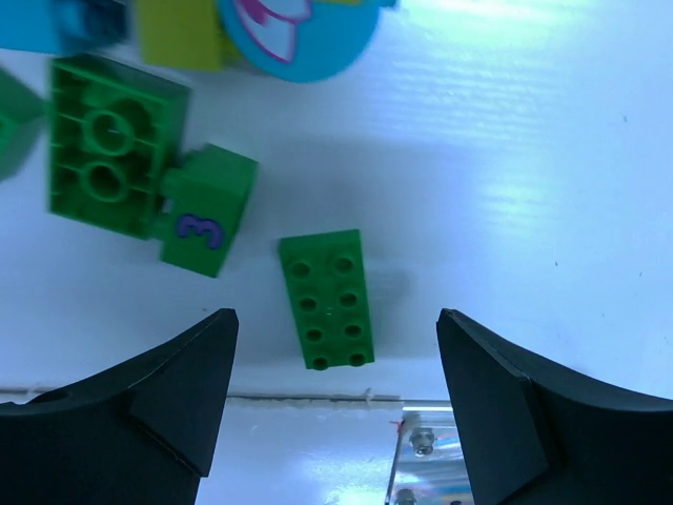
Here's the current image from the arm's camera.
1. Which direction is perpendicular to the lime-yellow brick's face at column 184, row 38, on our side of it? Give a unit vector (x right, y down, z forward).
x=0.00, y=0.54, z=-0.84
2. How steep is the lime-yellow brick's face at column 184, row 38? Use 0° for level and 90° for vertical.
2 degrees
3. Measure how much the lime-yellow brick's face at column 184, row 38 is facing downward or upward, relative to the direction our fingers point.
16 degrees upward
